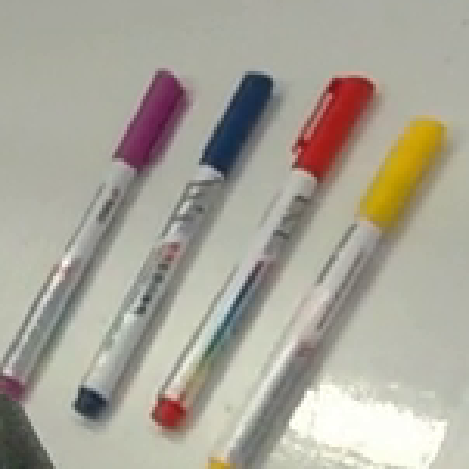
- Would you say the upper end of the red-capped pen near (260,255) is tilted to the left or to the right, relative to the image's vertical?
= Right.
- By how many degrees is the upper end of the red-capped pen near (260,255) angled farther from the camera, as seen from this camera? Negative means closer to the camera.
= 21
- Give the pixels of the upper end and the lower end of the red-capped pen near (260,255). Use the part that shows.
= (359,74) and (165,429)
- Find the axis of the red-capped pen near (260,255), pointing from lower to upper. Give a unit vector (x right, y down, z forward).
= [0.44, -0.82, 0.36]
